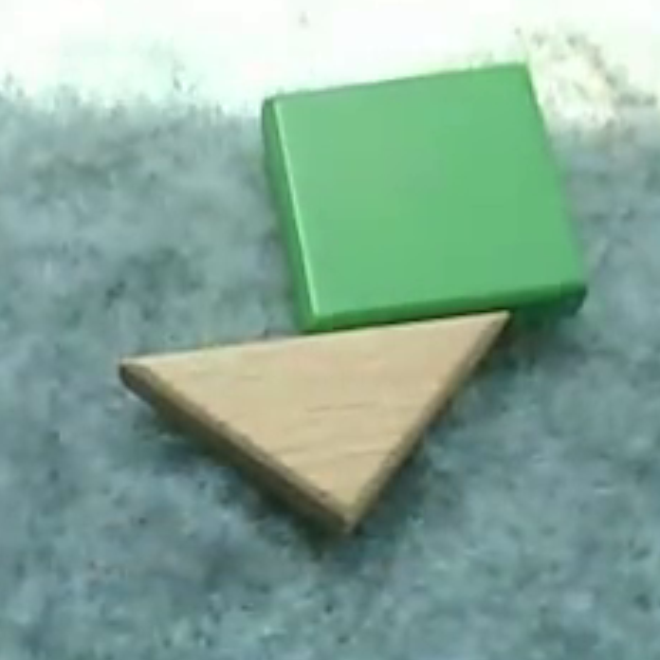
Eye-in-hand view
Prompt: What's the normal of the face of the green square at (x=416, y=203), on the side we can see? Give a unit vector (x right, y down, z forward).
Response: x=0.07, y=-0.45, z=-0.89

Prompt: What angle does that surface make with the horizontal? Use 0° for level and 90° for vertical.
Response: 1 degree

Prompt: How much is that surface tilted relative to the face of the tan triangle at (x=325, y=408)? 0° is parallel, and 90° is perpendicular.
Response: 1 degree

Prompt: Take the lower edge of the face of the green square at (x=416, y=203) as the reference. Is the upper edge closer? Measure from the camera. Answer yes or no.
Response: no

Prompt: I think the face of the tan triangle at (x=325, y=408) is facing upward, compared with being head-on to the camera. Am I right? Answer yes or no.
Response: yes

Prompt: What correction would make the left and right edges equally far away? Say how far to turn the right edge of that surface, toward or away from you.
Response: turn it 6 degrees toward me

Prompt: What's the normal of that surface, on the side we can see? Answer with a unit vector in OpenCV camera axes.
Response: x=0.09, y=-0.46, z=-0.88

